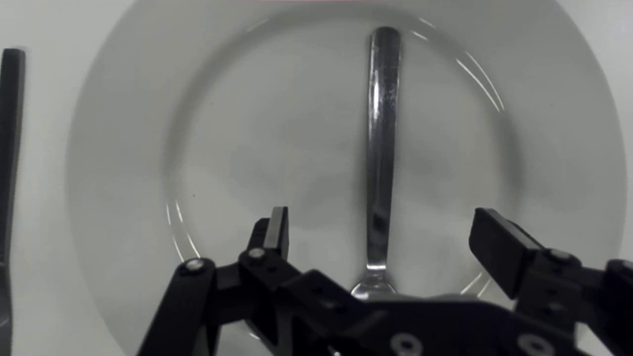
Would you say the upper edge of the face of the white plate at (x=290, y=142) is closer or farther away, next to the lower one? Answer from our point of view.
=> Farther away.
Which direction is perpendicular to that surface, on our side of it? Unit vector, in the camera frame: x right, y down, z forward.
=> [0.00, -0.07, -1.00]
